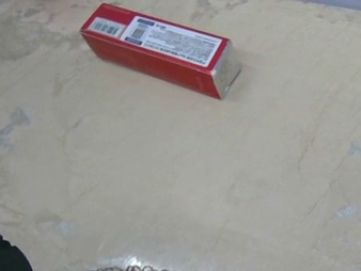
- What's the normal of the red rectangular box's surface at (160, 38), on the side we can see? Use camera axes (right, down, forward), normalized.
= x=-0.40, y=-0.51, z=-0.76
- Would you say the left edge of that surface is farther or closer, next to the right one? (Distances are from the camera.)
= farther
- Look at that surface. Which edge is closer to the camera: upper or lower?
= lower
